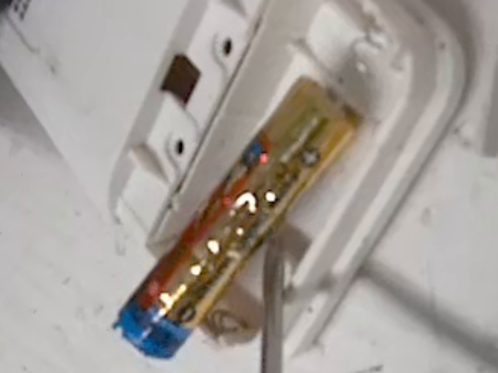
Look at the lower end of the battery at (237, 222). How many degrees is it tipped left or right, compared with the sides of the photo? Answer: 38° left
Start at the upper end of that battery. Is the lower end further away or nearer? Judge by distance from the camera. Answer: Further away
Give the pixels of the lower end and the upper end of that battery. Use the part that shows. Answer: (137, 350) and (337, 91)
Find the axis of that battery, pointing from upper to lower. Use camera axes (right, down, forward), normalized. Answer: [-0.61, 0.74, 0.30]
